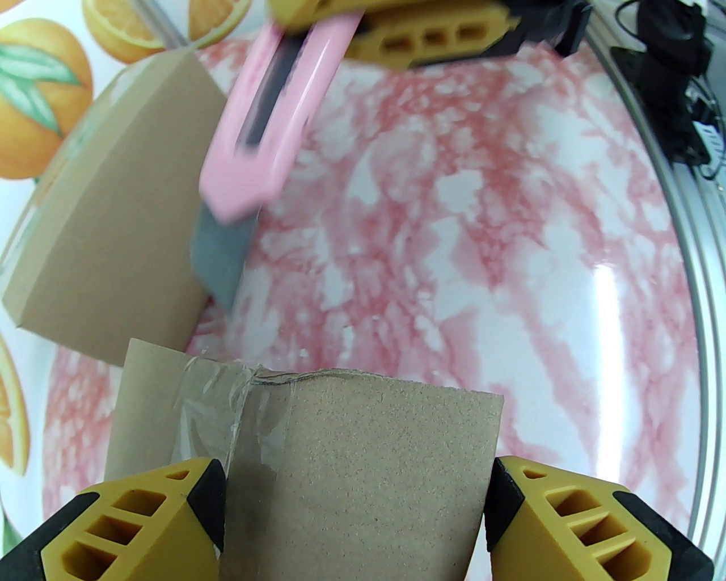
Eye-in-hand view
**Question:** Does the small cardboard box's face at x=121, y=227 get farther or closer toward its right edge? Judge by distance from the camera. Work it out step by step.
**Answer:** Normal (right, down, forward): [0.88, 0.28, -0.38]
Result: Farther

